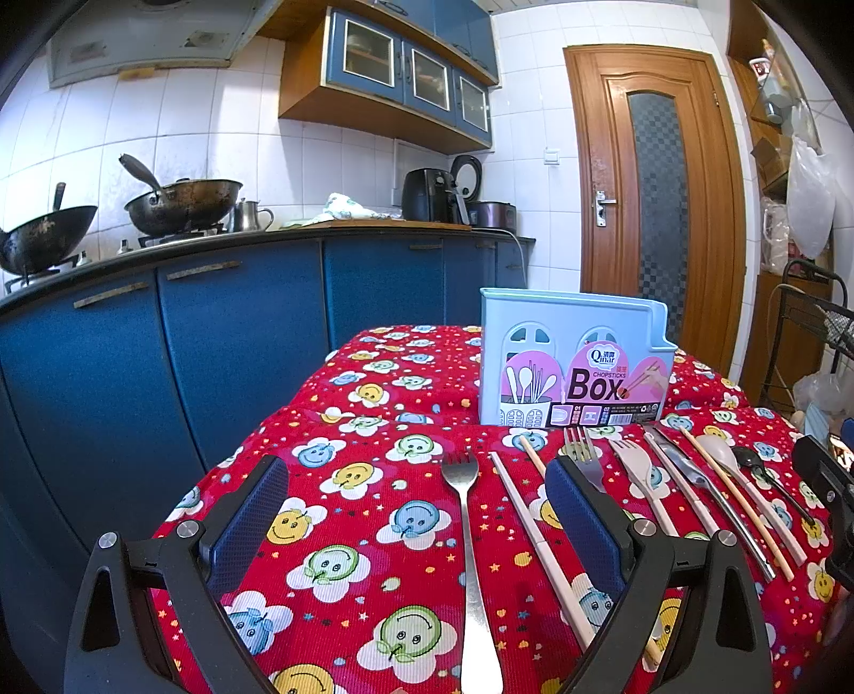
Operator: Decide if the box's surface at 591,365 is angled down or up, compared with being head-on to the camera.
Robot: Down
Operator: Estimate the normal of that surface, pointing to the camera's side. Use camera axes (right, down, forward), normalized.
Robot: [-0.08, 0.24, -0.97]
